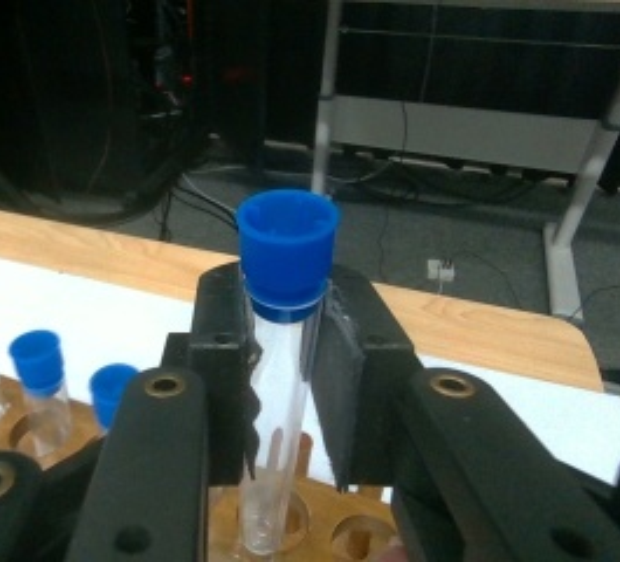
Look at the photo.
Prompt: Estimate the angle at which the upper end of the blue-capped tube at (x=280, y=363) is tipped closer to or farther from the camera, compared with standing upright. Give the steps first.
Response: Ends: upper (x=290, y=190); lower (x=269, y=555)
Axis, lower to upper (right, down, forward): [0.07, -0.80, -0.60]
Up: [0.08, -0.80, -0.59]
Result: closer by 1°

